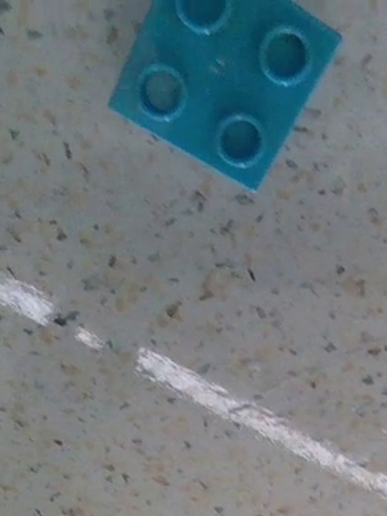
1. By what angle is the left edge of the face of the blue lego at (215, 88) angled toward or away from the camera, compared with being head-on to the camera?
Away from the camera by 2°.
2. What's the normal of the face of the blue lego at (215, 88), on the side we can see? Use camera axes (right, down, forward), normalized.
x=-0.07, y=0.29, z=-0.95
